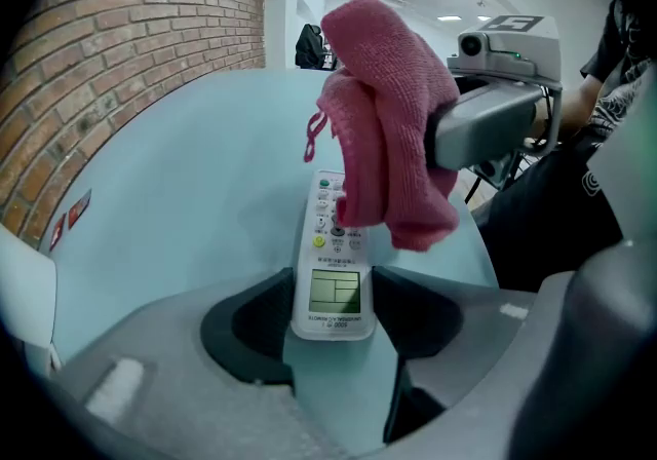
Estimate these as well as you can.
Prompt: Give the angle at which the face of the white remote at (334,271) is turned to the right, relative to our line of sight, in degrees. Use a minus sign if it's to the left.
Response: 4

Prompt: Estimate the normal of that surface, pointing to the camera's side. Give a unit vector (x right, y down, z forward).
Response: [0.04, -0.32, -0.95]

